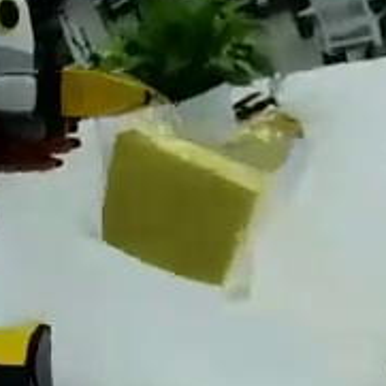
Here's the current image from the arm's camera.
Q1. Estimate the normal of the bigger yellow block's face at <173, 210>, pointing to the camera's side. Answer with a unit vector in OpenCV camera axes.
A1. (-0.37, 0.16, -0.92)

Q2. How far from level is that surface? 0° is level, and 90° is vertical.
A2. 71 degrees.

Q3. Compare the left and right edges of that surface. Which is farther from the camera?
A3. The left edge.

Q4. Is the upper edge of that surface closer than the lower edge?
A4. Yes.

